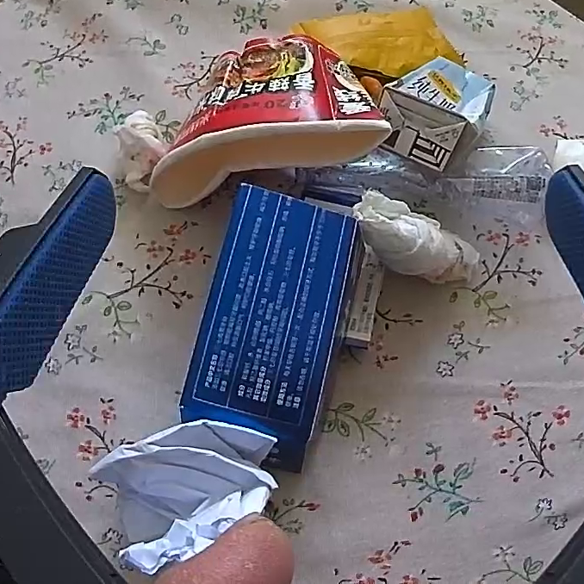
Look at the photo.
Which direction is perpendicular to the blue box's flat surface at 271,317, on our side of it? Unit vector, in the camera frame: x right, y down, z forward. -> [-0.04, -0.16, -0.99]
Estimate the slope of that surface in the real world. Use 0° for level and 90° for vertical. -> 16 degrees.
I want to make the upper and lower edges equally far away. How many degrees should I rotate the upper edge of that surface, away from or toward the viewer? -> Turn it toward the viewer by 6 degrees.
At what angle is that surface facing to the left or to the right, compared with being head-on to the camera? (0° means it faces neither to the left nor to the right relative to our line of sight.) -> To the left by 4 degrees.
